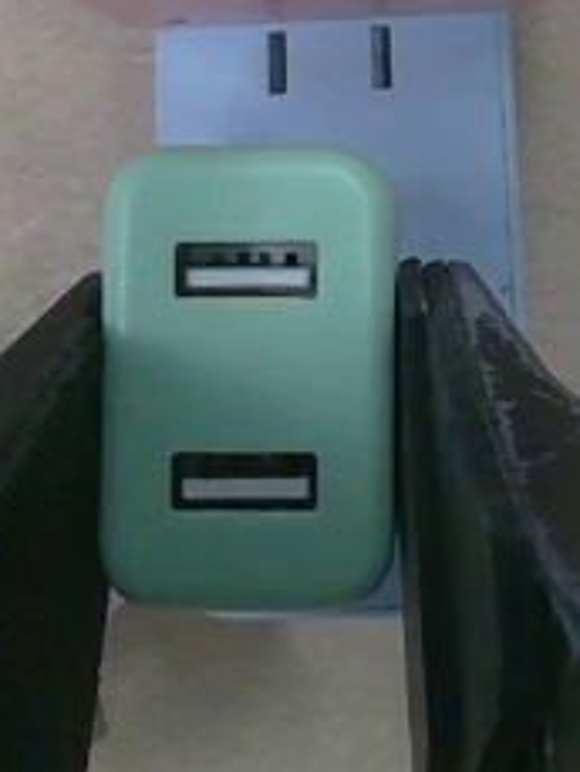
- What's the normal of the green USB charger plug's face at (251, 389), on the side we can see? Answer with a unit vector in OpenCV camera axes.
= x=-0.11, y=0.05, z=-0.99
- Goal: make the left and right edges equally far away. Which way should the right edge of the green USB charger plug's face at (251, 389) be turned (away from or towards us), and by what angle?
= Turn it away from us by 8°.
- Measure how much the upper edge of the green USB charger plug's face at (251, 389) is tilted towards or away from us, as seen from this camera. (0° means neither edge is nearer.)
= Towards us by 3°.
